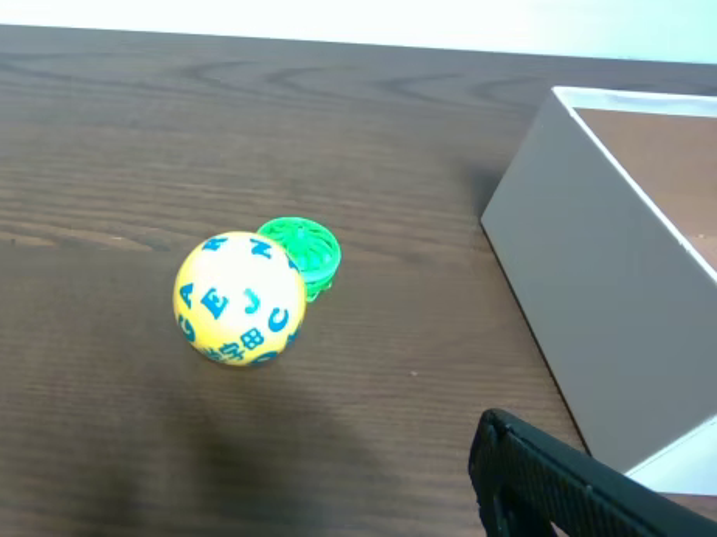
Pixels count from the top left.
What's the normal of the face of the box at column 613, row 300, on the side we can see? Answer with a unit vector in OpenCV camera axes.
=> x=-0.97, y=-0.05, z=-0.23
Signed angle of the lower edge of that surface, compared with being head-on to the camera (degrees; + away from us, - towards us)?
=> -3
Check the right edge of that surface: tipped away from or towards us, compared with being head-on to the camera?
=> towards
